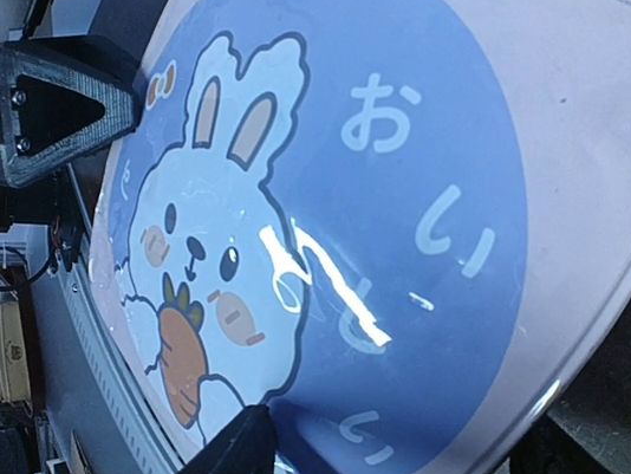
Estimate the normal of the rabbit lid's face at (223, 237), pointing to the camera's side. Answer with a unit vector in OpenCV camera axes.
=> [-0.63, 0.00, -0.78]
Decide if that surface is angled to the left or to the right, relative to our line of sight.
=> To the left
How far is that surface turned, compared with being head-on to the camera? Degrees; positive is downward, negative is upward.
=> 0
